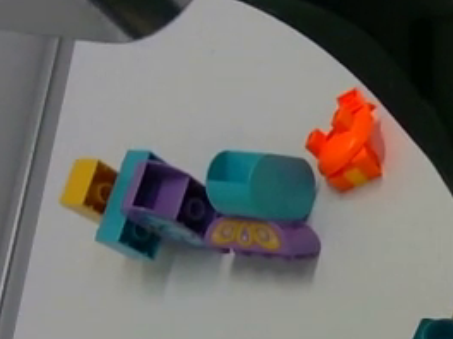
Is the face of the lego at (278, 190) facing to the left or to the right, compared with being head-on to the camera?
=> To the right
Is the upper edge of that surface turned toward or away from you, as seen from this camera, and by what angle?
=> 4 deg toward me
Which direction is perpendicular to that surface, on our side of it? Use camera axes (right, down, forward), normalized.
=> x=0.75, y=0.02, z=-0.66
